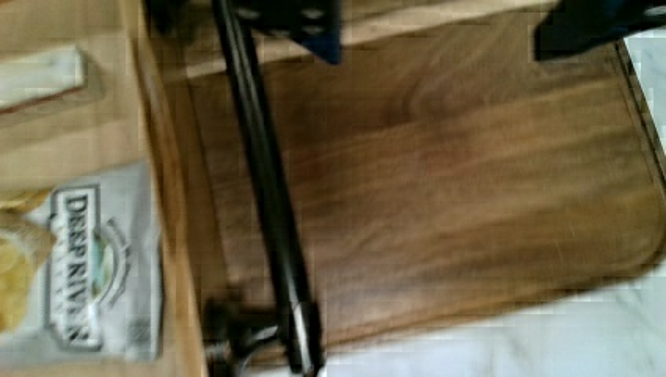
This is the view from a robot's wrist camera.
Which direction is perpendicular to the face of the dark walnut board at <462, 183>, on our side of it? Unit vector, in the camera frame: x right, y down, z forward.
[-0.01, -0.18, -0.98]
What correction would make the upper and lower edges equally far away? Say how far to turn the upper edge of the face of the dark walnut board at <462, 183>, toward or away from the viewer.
Turn it 11° toward the viewer.
